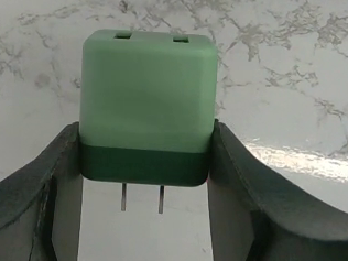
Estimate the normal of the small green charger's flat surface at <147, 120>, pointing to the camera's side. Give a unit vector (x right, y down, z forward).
[0.01, 0.36, -0.93]

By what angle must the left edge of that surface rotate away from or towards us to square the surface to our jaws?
Turn it 2° towards us

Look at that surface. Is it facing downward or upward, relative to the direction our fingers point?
Upward

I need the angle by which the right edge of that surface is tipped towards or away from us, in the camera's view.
3° towards us

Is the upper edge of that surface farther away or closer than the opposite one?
Closer

